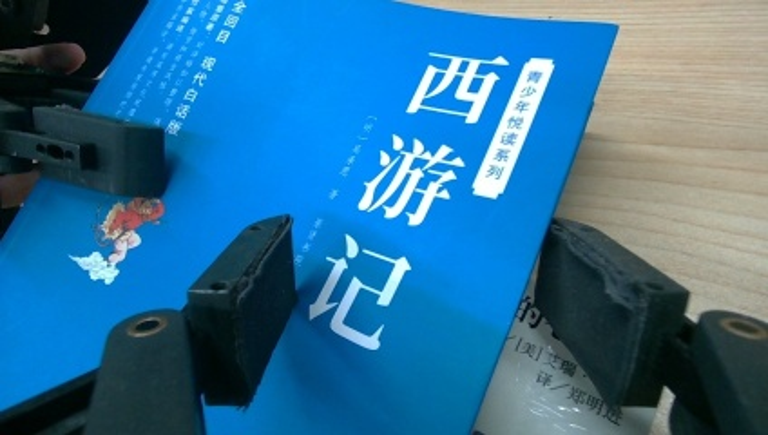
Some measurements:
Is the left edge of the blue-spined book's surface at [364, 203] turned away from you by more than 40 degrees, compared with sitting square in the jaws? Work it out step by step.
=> Normal (right, down, forward): (-0.30, -0.31, -0.90)
Line between the fingertips: (1.00, 0.01, 0.01)
Result: no
